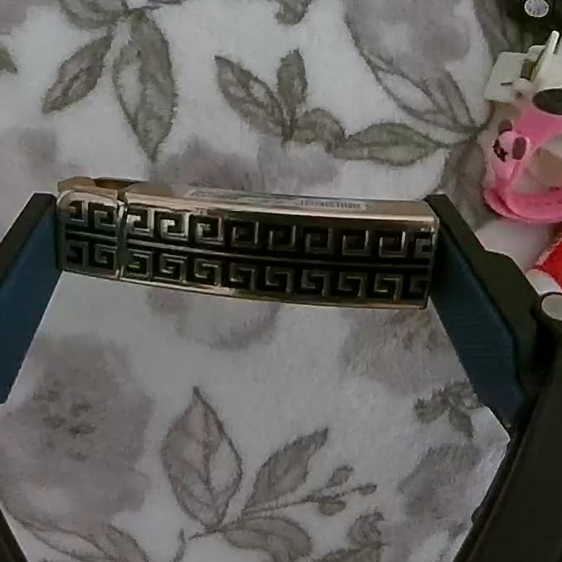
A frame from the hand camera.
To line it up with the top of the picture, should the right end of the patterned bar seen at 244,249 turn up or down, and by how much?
Turn it up by 6°
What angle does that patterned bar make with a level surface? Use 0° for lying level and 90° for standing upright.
15°
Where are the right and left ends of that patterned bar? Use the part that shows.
438,259 and 51,221
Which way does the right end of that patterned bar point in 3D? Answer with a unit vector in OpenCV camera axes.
x=1.00, y=0.09, z=0.02
